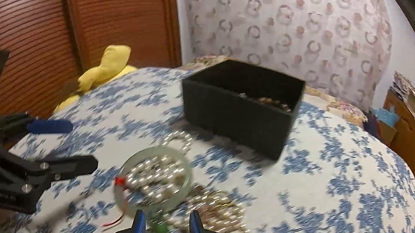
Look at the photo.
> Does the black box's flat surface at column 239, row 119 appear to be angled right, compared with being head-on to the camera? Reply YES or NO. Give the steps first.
Normal (right, down, forward): x=-0.55, y=0.44, z=-0.71
Result: NO
